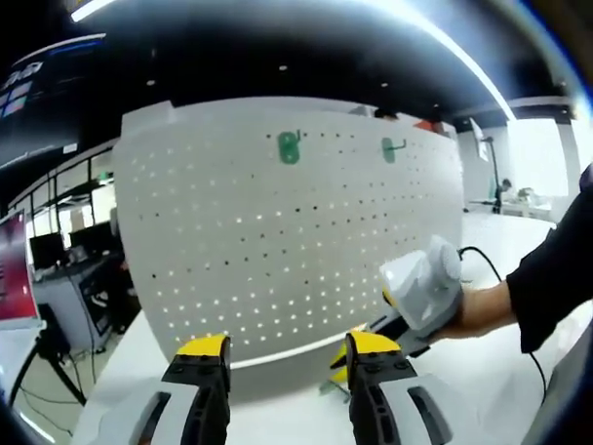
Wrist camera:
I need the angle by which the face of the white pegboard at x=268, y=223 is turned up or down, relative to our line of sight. Down by 5°.
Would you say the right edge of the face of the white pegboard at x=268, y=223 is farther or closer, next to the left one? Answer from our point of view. Farther.
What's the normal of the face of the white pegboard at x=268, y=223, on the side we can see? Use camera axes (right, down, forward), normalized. (0.32, 0.08, -0.94)
